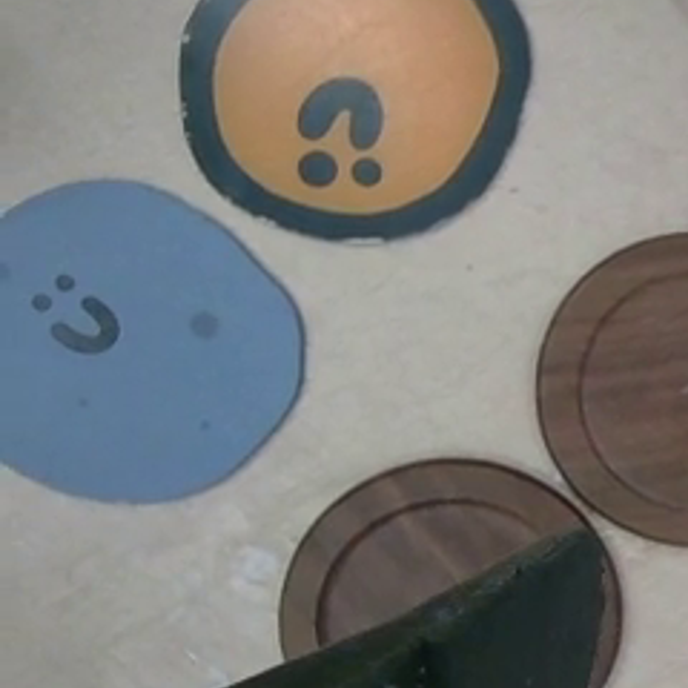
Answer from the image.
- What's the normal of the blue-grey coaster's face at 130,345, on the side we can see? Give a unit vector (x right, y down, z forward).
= (-0.27, 0.02, -0.96)
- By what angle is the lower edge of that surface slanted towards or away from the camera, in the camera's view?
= Away by 1°
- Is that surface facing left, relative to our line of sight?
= Yep
